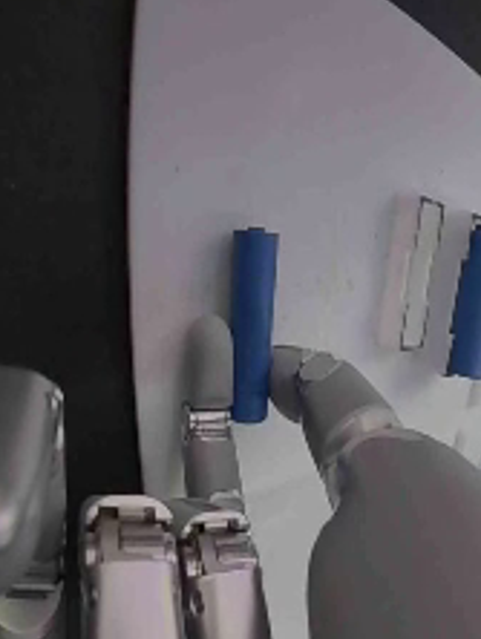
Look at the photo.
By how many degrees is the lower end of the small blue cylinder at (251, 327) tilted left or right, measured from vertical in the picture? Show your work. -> Ends: lower (249, 424); upper (255, 228)
Result: 2 degrees left.
